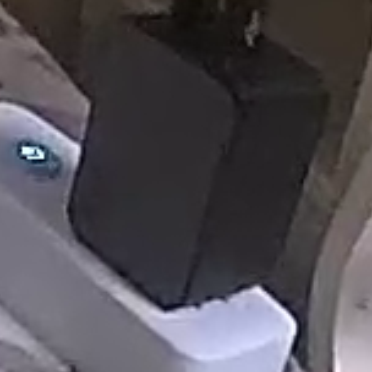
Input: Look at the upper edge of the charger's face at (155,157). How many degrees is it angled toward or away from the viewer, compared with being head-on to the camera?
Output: Toward by 14 degrees.
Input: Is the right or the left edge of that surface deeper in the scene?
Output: Left.
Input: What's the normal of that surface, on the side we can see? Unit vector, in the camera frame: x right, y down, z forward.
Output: [-0.65, 0.19, -0.74]
